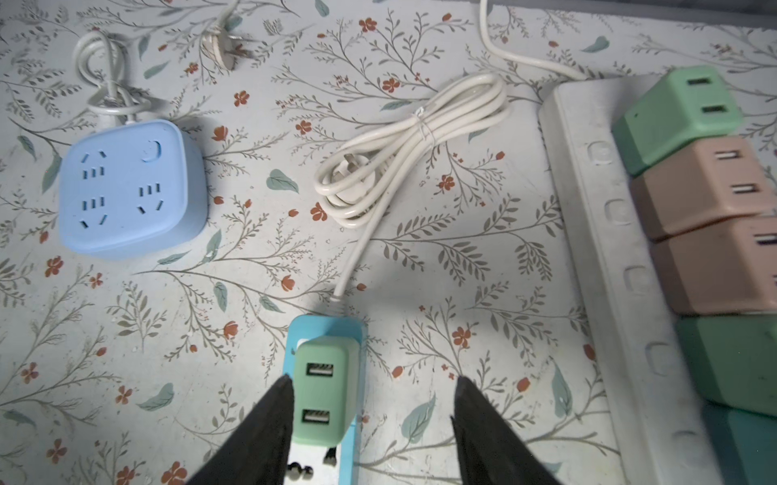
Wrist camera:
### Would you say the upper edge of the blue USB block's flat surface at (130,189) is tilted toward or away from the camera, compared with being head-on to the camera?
away

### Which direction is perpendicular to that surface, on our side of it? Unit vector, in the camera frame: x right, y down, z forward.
x=0.05, y=-0.23, z=-0.97

